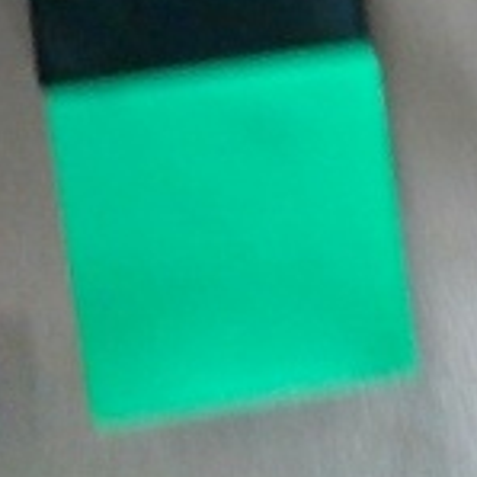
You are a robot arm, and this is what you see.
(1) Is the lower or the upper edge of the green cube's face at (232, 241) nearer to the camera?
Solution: upper
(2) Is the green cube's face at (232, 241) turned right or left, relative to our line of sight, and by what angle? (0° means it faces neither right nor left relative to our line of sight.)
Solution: left by 3 degrees
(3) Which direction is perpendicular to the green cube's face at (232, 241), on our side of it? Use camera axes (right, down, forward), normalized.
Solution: [-0.04, 0.28, -0.96]
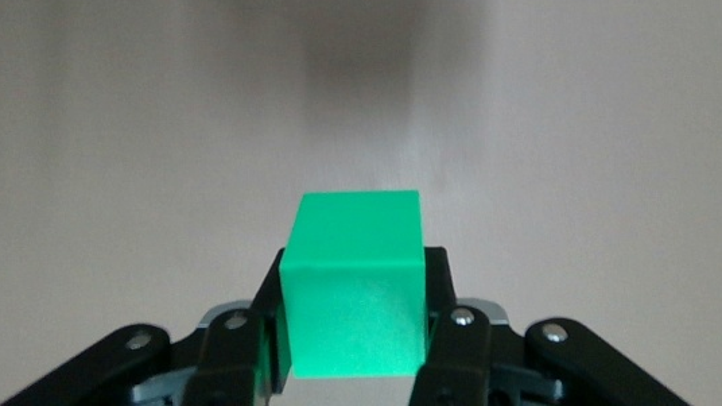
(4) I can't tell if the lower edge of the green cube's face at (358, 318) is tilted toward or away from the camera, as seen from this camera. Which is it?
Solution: away
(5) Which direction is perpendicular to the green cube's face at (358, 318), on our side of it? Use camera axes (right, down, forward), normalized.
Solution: [-0.05, 0.35, -0.93]
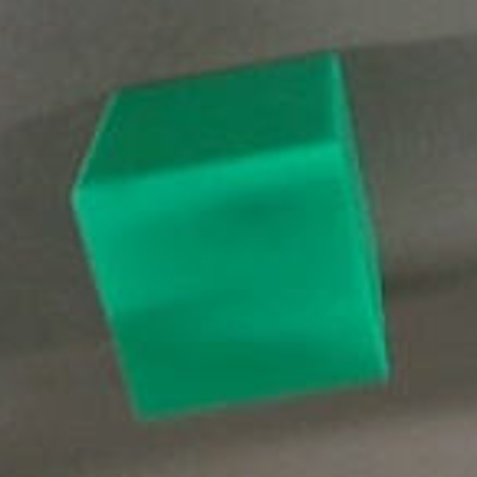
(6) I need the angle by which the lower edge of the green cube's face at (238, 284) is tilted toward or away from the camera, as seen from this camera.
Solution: away by 30 degrees
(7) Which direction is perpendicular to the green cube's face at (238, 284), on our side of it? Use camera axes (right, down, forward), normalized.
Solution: [-0.07, 0.47, -0.88]
